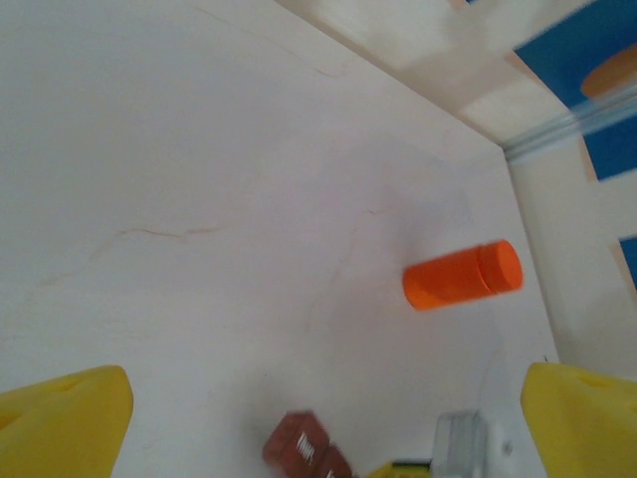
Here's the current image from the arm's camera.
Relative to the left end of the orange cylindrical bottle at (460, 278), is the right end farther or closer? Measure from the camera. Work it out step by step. Ends: right (520, 262); left (405, 293)
Axis, left to right (right, down, forward): x=0.65, y=-0.31, z=-0.69
Result: Closer
